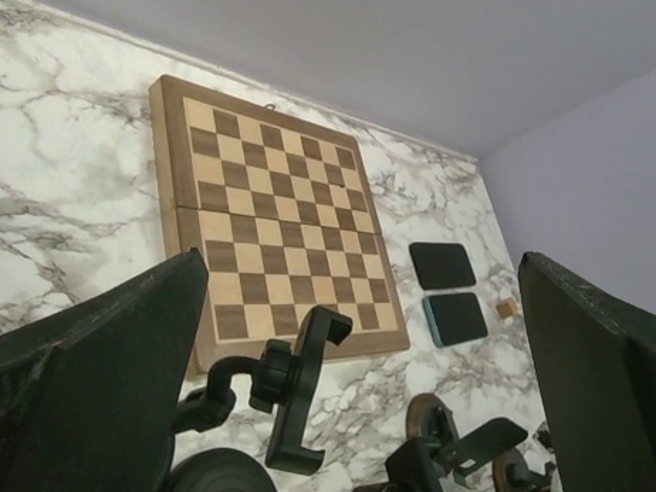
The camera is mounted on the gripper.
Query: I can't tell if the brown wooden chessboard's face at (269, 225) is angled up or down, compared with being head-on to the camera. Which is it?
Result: Up
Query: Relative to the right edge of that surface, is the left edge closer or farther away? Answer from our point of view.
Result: Closer
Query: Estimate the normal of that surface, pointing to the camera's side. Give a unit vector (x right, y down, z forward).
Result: [0.69, -0.36, -0.63]
